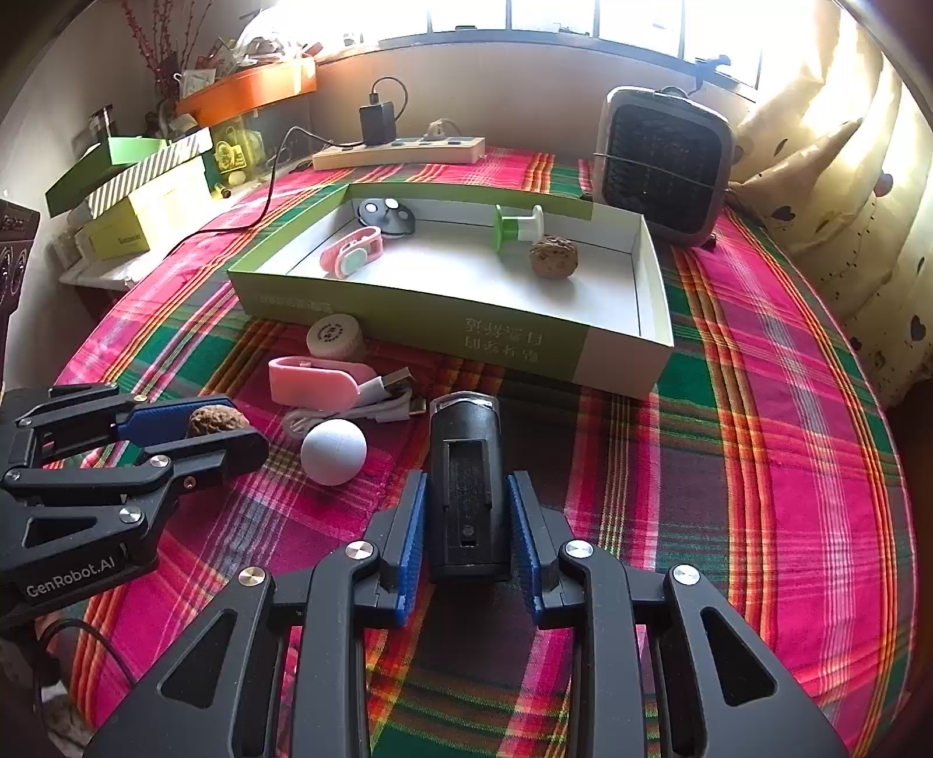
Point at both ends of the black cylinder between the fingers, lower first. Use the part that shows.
x=468, y=582 and x=465, y=392
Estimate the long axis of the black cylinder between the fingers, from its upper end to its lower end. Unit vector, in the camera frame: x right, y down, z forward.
(0.01, 0.81, -0.58)
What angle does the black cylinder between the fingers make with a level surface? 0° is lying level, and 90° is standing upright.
5°.
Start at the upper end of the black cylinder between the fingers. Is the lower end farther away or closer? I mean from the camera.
Closer.
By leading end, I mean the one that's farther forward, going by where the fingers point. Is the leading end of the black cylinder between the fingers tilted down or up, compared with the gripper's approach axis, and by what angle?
Up by 41°.
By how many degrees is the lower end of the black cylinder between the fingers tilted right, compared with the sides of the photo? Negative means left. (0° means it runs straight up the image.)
1
